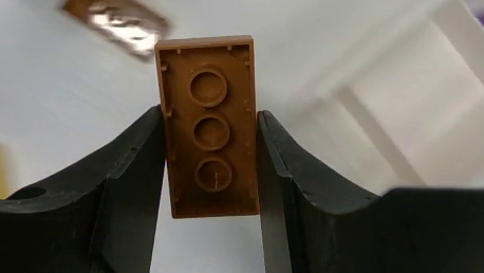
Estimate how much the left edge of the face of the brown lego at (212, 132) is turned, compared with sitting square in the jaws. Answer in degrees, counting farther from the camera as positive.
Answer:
1
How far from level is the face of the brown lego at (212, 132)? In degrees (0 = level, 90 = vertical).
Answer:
9°
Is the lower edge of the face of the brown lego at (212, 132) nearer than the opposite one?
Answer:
No
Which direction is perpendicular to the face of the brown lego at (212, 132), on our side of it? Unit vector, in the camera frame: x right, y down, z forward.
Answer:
x=0.00, y=0.25, z=-0.97
